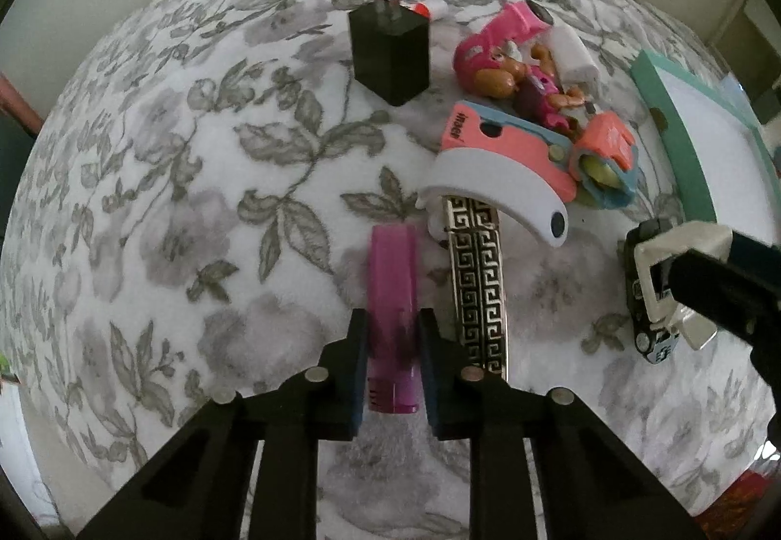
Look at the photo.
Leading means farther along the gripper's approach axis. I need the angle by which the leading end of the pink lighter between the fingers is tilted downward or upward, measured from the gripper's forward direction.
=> up by 57 deg
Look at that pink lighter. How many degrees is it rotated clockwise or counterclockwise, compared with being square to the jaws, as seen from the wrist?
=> CCW by 2 deg
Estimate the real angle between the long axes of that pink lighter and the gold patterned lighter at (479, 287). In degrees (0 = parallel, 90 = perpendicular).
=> 12 deg
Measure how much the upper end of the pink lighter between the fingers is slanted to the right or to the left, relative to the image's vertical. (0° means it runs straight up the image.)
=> left by 1 deg
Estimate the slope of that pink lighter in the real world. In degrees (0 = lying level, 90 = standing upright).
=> 1 deg
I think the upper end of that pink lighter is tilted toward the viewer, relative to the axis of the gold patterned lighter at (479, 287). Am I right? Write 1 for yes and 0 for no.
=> 0
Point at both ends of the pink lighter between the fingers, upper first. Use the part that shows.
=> (390, 225) and (394, 413)
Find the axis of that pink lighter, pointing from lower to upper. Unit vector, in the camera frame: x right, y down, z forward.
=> x=-0.02, y=-0.98, z=0.21
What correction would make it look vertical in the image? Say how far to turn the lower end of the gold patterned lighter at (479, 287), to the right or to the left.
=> turn it left by 5 deg
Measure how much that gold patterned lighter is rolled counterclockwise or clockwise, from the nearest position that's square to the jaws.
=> CCW by 6 deg
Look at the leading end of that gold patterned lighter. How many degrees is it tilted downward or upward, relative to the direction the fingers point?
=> up by 68 deg
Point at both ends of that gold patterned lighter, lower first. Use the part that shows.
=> (484, 381) and (468, 192)
